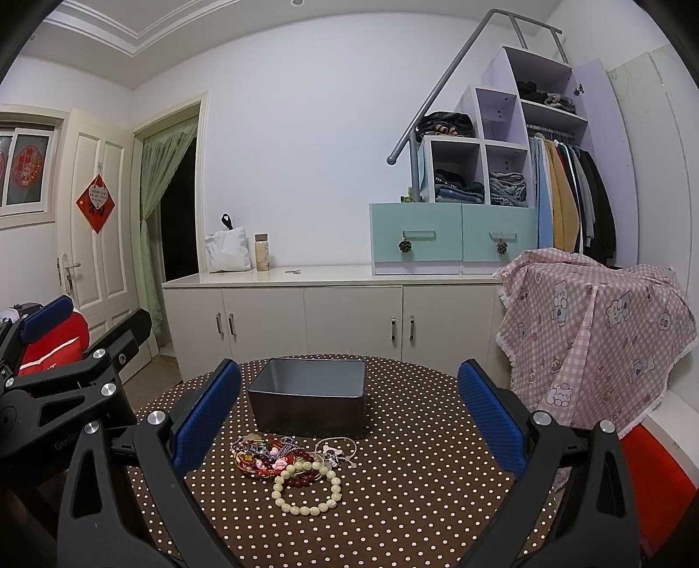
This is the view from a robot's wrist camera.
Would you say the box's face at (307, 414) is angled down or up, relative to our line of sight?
down

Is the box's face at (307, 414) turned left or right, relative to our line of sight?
left

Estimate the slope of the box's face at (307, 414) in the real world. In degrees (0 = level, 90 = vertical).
89°

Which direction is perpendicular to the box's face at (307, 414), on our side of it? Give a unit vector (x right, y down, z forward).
x=-0.07, y=0.19, z=-0.98

